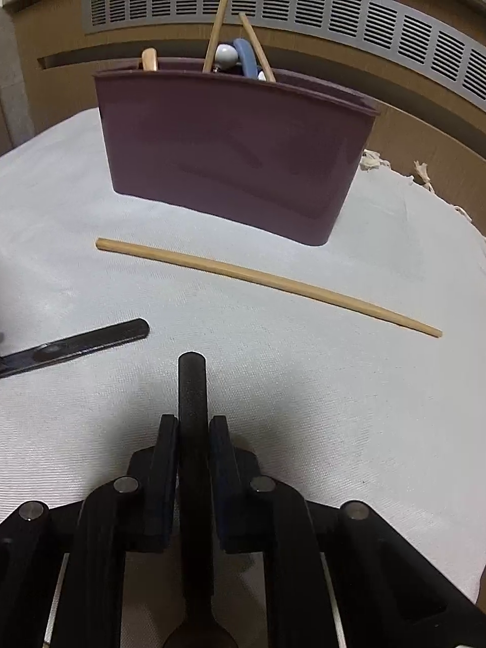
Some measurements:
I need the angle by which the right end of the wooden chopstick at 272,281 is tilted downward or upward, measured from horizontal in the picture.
15° down
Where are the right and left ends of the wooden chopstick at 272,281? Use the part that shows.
441,335 and 95,244
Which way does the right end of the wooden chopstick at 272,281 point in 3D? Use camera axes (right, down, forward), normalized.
[0.97, 0.25, 0.01]
